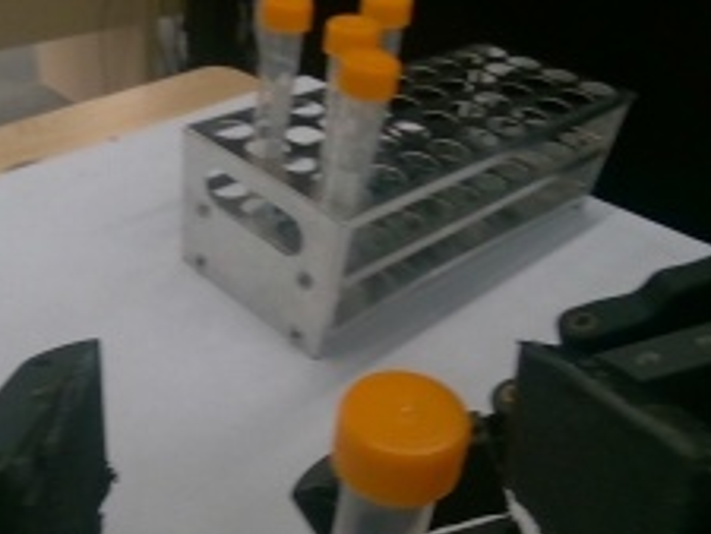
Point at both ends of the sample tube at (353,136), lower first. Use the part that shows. (336,215) and (371,50)
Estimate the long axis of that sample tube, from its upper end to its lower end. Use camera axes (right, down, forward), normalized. x=-0.18, y=0.72, z=0.67
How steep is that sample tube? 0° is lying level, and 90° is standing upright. 81°
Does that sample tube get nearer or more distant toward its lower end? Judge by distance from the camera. More distant
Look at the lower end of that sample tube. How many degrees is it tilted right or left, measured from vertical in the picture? Left by 12°
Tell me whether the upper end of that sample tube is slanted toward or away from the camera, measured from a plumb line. Toward the camera
